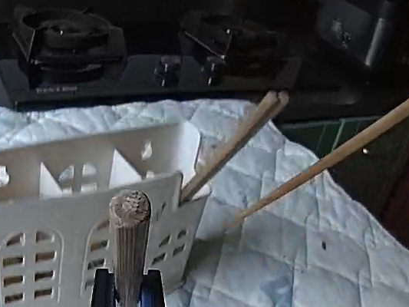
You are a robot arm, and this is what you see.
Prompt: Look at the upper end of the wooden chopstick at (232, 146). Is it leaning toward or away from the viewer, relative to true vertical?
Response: toward the viewer

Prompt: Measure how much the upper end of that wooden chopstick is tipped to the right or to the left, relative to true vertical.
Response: to the right by 21°

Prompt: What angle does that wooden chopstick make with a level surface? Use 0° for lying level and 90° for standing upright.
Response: 62°

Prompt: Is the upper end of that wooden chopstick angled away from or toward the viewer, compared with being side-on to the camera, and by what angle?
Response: toward the viewer by 44°

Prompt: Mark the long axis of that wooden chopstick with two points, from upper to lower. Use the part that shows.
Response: (284, 91) and (178, 199)

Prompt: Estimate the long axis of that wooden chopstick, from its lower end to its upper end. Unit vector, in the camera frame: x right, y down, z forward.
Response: x=0.48, y=-0.51, z=-0.71

